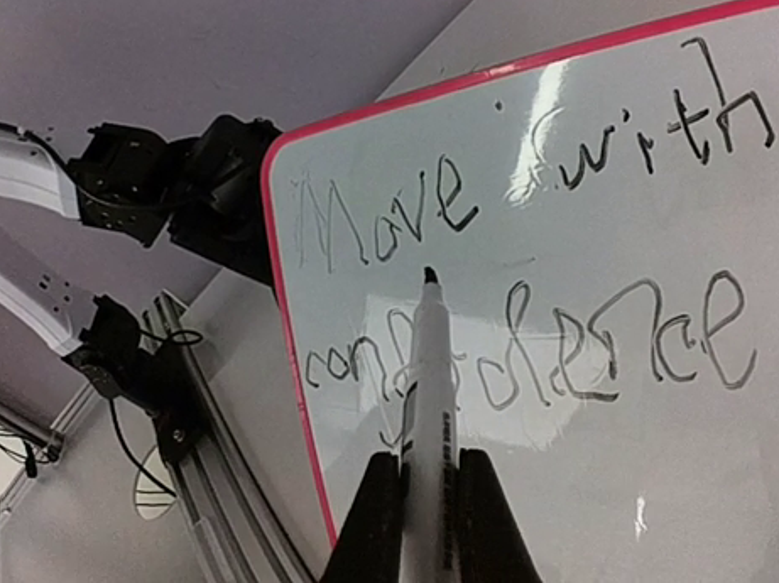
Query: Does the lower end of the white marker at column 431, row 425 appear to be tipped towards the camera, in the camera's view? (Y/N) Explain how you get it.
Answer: Ends: lower column 428, row 582; upper column 433, row 267
Axis, upper to lower (right, down, forward): (-0.07, 0.61, -0.79)
Result: Y
